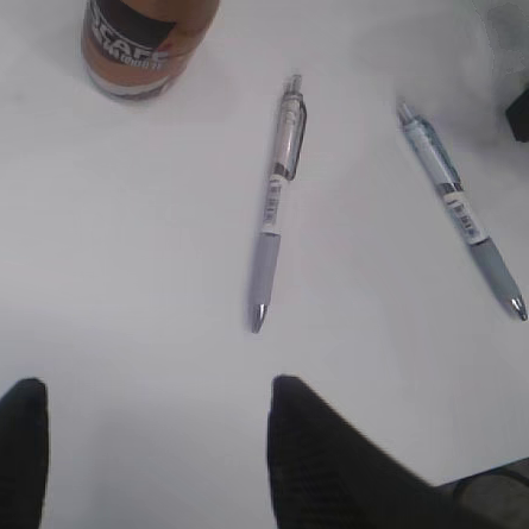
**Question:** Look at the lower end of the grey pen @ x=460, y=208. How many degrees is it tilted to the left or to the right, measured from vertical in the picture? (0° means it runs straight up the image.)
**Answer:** 28° to the right

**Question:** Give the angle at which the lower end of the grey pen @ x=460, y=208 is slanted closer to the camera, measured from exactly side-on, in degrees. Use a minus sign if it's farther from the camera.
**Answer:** -10

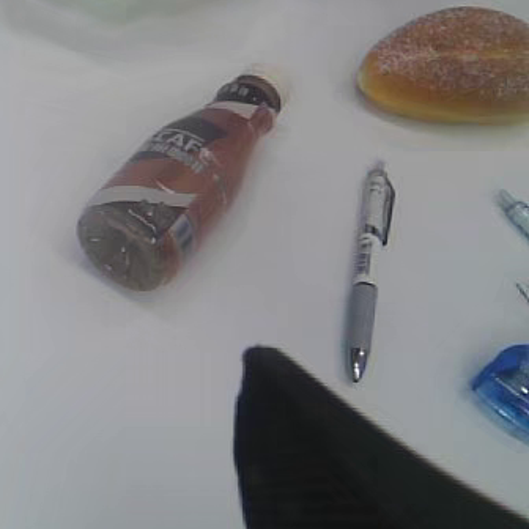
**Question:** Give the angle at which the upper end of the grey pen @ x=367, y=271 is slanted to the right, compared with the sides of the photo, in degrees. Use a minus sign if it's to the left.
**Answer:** 8

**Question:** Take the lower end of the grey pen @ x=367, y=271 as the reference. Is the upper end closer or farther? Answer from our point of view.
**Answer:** Farther

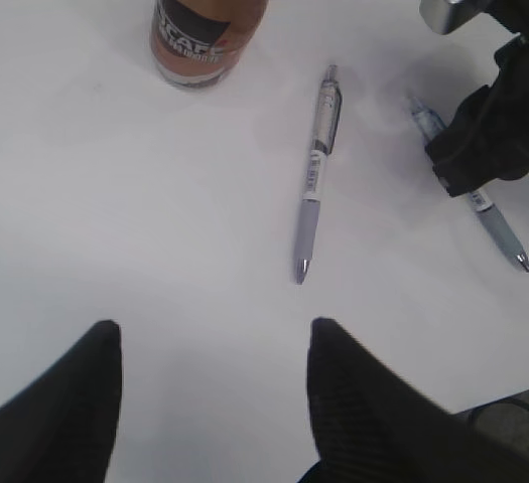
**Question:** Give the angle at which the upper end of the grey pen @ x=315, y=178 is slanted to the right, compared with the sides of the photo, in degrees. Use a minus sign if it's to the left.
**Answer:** 10

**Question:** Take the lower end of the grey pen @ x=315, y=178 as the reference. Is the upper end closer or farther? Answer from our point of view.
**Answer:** Farther

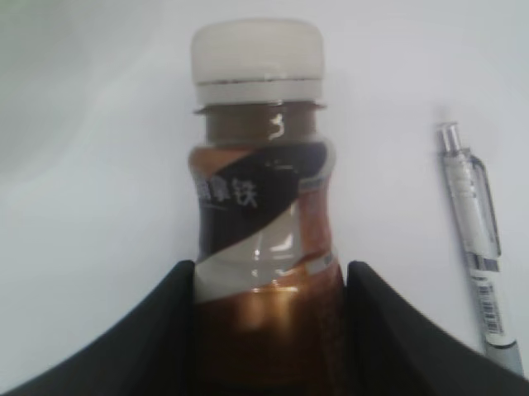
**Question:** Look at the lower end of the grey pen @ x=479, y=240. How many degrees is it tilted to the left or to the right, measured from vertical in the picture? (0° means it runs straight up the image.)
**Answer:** 12° to the right

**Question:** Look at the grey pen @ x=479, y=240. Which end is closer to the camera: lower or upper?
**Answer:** The upper end

